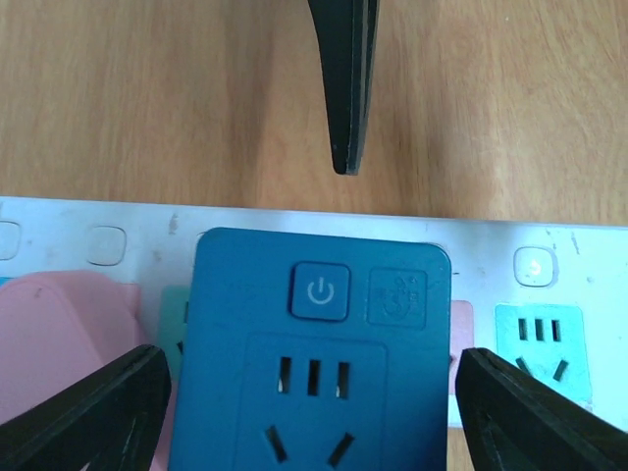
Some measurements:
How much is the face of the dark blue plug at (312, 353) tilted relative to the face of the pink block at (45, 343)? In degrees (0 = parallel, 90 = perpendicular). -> 5 degrees
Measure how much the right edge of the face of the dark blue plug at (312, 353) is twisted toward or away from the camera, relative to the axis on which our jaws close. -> 0 degrees
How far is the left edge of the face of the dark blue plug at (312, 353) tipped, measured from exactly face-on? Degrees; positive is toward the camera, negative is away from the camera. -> -1
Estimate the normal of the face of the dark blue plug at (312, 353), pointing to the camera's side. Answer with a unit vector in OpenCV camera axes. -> (-0.01, -0.18, -0.98)
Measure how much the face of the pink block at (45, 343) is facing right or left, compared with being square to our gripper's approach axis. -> 1 degree right
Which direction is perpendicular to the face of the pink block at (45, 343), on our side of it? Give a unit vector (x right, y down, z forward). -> (0.00, -0.10, -1.00)
